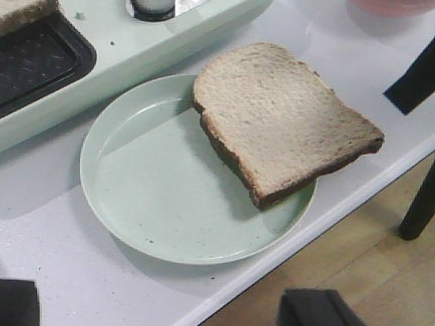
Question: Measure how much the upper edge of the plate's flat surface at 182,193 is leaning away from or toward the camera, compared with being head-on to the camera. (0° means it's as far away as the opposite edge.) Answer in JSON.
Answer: {"direction": "away", "degrees": 34}

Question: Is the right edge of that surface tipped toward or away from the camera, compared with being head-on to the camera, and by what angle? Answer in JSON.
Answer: {"direction": "away", "degrees": 2}

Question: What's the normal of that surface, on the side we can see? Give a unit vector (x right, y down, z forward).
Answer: [0.09, -0.60, -0.79]

